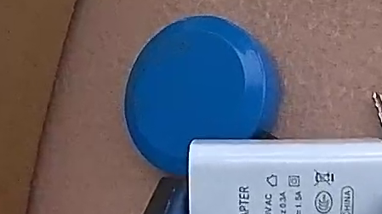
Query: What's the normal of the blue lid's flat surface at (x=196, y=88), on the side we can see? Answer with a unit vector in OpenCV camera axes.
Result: (-0.49, -0.17, -0.86)
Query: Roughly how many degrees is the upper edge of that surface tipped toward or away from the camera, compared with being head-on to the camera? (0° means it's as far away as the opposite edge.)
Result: Away by 13 degrees.
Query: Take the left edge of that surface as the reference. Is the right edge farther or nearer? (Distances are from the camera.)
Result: Nearer.
